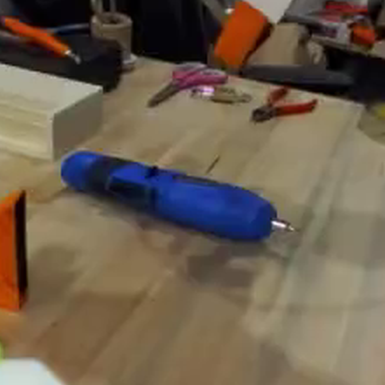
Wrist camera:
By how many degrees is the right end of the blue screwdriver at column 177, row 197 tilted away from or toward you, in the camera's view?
22 degrees toward me
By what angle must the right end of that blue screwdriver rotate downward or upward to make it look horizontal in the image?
turn it 16 degrees upward
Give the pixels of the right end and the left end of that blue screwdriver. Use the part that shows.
column 292, row 231 and column 62, row 164
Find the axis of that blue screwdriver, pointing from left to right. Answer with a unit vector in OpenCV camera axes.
[0.90, 0.26, -0.35]
